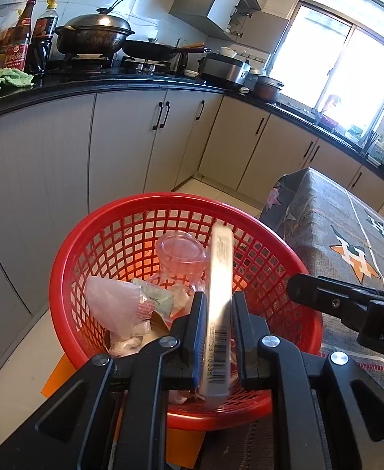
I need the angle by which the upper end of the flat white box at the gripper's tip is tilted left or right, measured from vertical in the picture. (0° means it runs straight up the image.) 3 degrees right
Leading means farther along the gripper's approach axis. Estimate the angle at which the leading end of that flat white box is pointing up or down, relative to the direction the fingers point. 43 degrees up
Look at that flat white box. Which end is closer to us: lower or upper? The lower end
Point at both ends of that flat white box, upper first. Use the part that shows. (223, 221) and (213, 410)
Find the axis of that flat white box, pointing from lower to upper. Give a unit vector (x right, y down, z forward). x=0.11, y=-0.84, z=0.53
